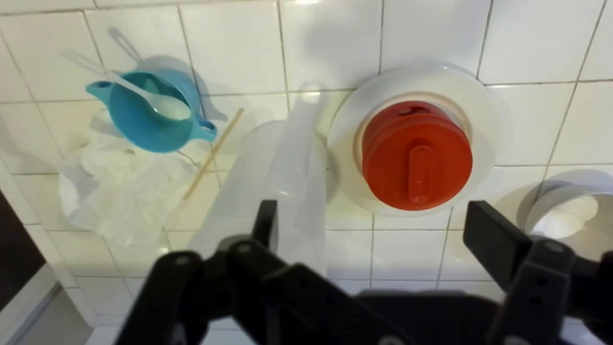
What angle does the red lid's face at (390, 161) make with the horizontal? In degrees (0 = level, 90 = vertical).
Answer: 5 deg
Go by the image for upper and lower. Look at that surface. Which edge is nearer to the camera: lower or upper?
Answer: the upper edge
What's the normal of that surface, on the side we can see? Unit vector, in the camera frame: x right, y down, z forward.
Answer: x=-0.08, y=0.47, z=-0.88
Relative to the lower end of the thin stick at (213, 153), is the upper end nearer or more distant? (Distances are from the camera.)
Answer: nearer
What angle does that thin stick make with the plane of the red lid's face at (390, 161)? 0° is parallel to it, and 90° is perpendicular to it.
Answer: 3 deg
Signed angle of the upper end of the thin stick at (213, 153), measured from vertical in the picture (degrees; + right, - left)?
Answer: 32
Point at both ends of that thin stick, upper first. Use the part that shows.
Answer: (242, 107) and (184, 200)
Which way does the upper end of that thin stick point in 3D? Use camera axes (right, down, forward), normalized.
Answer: x=0.57, y=-0.67, z=-0.47
